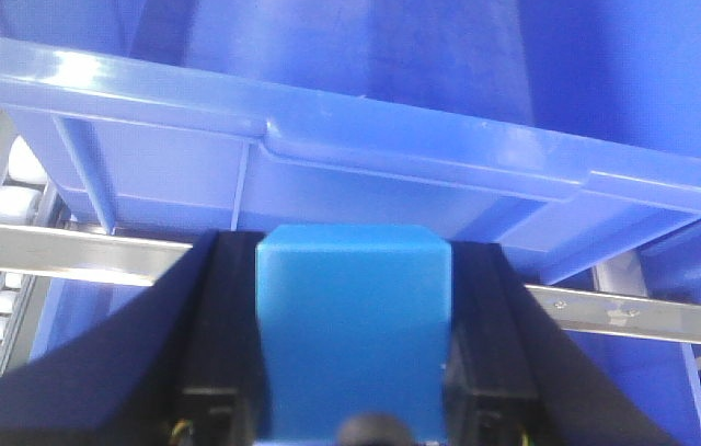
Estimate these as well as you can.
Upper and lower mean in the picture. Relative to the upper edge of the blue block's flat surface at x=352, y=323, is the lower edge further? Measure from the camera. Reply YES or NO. YES
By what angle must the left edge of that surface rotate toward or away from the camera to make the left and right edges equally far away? turn it 5 degrees away from the camera
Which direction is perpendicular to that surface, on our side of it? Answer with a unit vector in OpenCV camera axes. x=0.08, y=0.16, z=-0.98
